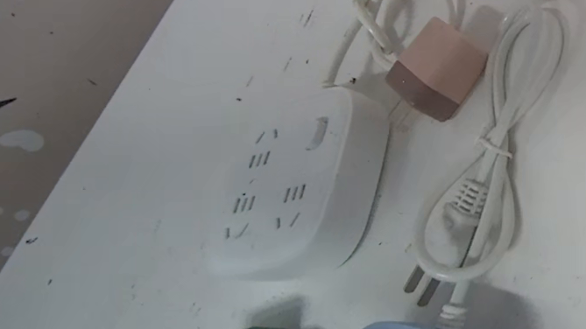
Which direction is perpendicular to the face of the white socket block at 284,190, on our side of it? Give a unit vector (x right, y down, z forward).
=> (-0.80, -0.33, -0.50)
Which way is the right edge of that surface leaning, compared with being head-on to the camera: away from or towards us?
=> towards us
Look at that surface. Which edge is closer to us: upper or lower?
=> the lower edge
